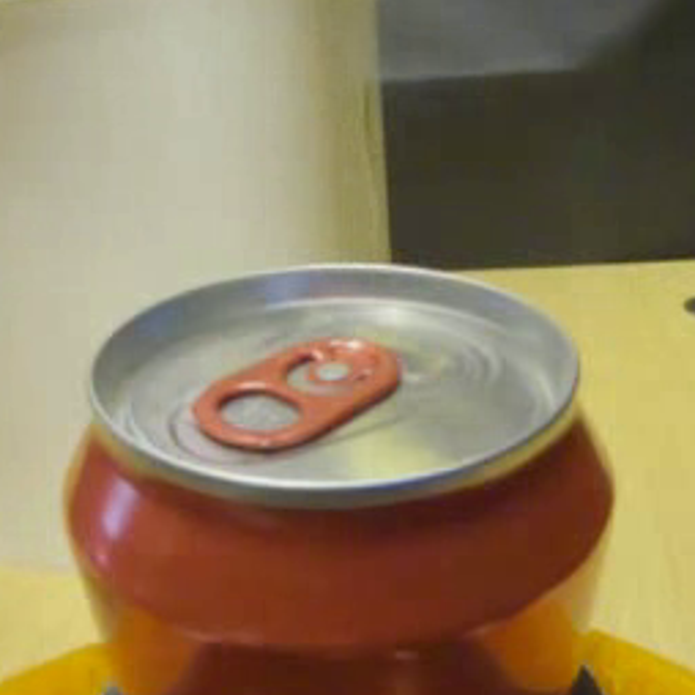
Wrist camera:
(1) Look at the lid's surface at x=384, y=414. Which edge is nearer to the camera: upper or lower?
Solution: Lower.
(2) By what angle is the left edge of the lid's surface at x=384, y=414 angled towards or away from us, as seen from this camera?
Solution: Away by 2°.
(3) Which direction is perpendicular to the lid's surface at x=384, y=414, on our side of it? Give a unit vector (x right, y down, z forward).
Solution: [-0.04, -0.85, -0.53]
